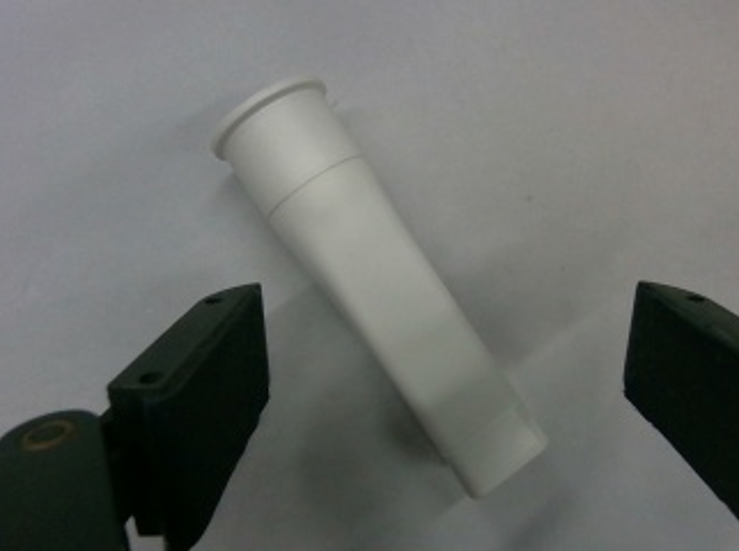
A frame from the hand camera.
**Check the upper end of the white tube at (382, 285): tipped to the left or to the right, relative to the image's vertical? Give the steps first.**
Ends: upper (250, 96); lower (514, 473)
Result: left

